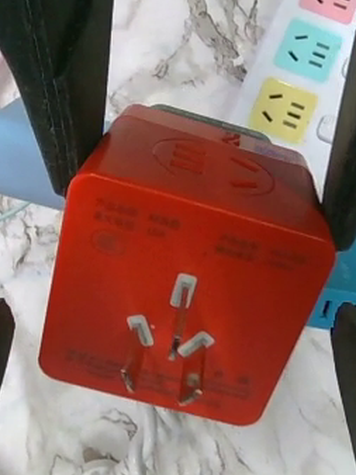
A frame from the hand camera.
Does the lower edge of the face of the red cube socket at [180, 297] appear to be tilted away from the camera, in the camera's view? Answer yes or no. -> yes
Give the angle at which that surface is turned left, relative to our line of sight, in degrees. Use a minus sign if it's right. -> 6
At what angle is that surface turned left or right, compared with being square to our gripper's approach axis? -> left by 4°
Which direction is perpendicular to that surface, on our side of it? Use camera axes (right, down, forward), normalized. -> x=-0.09, y=0.44, z=-0.89
